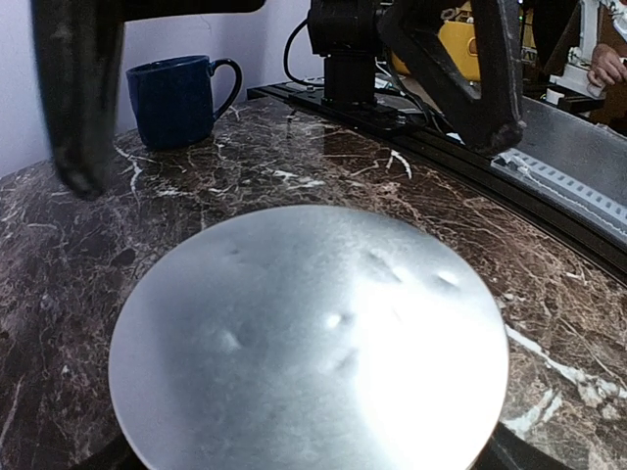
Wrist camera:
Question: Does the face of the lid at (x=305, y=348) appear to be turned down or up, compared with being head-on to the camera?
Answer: Up

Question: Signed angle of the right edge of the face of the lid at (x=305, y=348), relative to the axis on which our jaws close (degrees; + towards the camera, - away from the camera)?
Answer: 1

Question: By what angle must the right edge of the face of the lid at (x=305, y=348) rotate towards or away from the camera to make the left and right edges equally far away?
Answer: Turn it 3° away from the camera

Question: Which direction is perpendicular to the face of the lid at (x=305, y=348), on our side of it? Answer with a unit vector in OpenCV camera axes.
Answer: x=-0.02, y=-0.77, z=-0.63

